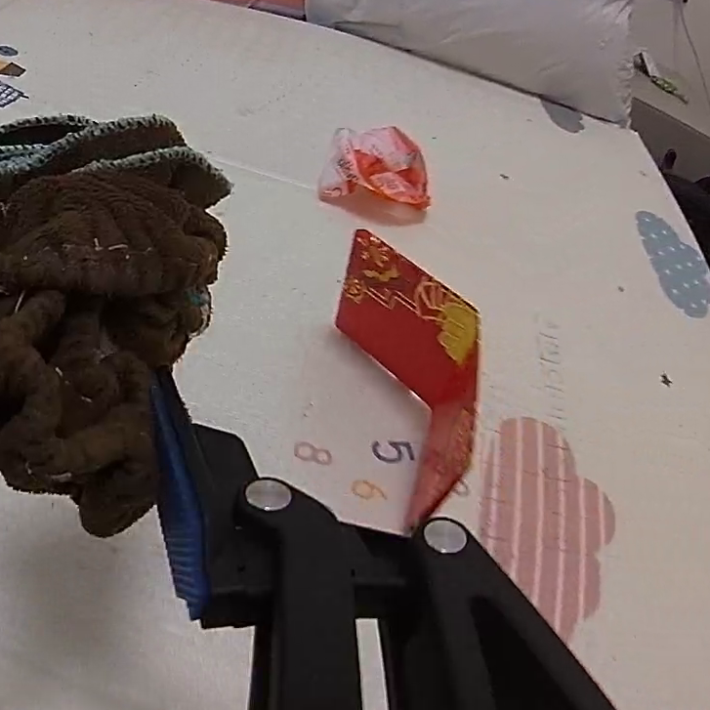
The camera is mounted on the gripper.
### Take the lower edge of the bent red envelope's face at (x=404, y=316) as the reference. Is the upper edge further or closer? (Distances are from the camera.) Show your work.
Normal (right, down, forward): x=-0.64, y=0.53, z=-0.55
Result: Closer.

